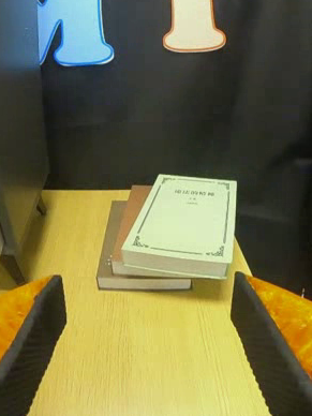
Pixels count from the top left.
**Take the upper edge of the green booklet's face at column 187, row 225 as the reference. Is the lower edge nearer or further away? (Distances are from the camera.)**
nearer

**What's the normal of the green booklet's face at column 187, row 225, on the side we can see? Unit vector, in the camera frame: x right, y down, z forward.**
x=-0.09, y=-0.74, z=-0.66

